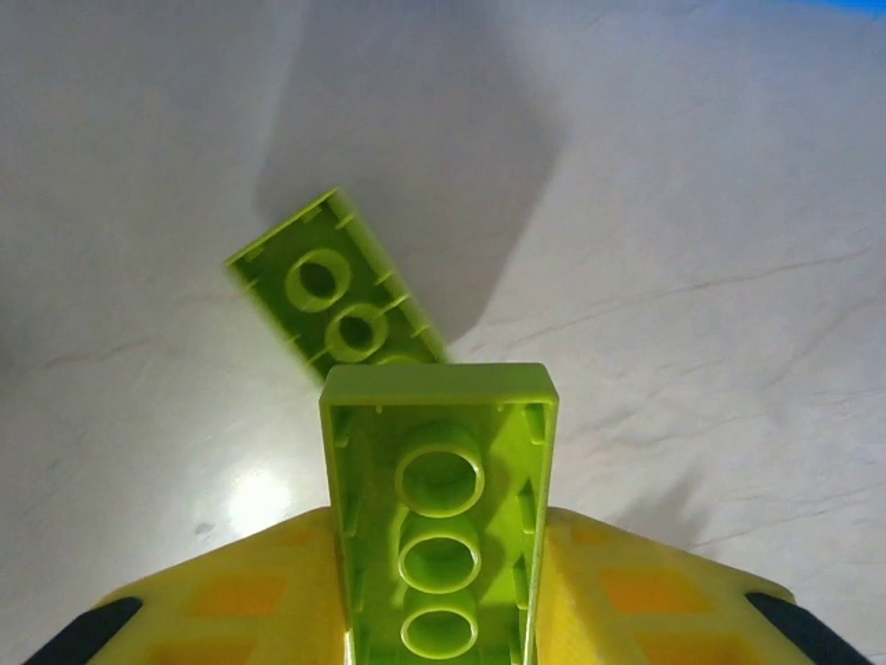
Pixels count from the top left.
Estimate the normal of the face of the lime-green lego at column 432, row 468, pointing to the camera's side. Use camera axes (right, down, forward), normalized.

(0.07, 0.38, -0.92)

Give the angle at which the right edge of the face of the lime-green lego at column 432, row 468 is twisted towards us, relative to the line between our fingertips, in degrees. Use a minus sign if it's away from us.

-3

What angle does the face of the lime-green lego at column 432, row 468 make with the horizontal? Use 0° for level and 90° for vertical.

10°

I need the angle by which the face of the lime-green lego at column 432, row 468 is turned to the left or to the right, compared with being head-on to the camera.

to the right by 4°

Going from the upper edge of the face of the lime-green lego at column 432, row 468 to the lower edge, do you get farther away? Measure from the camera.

yep

